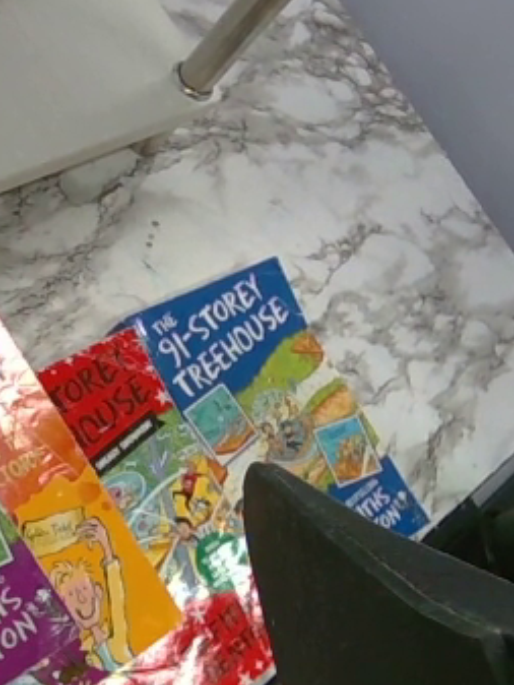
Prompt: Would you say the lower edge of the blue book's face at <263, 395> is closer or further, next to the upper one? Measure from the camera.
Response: closer

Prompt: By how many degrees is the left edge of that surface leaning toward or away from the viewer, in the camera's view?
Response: 39° toward

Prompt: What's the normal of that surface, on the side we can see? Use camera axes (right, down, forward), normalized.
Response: x=0.59, y=-0.38, z=-0.71

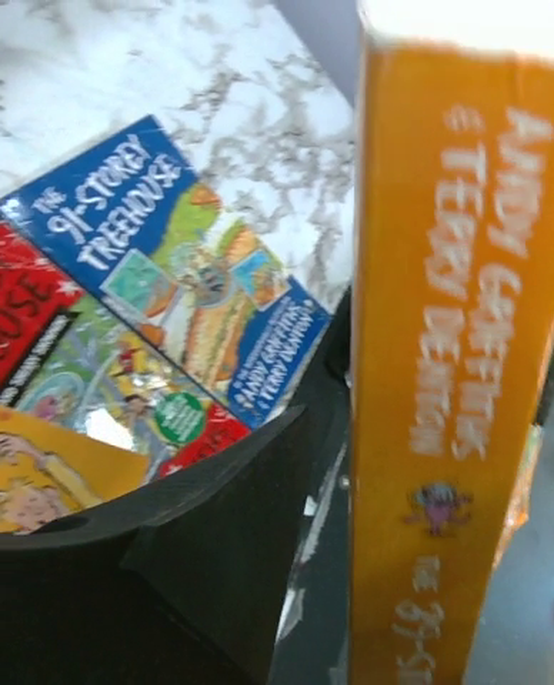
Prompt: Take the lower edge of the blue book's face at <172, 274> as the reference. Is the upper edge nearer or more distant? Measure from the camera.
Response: more distant

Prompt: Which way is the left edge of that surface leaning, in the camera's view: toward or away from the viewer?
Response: toward

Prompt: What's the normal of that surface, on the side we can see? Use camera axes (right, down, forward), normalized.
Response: x=0.62, y=-0.32, z=-0.72

